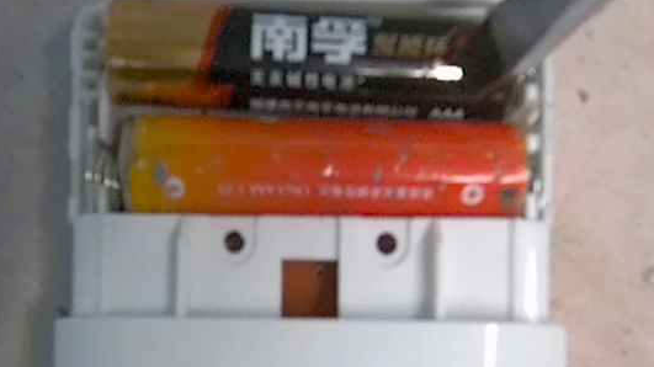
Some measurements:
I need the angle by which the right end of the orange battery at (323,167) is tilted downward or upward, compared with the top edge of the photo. down by 1 degree
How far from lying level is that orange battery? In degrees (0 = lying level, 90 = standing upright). 0 degrees
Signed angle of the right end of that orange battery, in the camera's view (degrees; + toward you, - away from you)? -1
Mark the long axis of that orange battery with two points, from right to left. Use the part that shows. (530,170) and (119,165)
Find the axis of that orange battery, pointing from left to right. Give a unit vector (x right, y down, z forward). x=1.00, y=0.01, z=0.02
